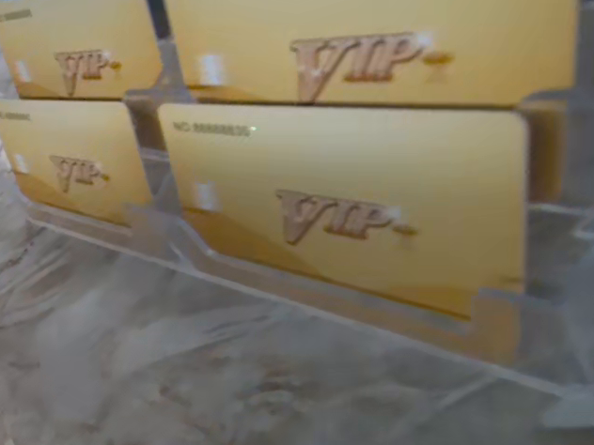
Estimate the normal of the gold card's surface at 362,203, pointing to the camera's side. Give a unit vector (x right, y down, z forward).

(-0.63, 0.49, -0.60)

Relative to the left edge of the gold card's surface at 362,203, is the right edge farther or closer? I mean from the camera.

closer

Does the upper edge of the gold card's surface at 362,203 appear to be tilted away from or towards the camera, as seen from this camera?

towards

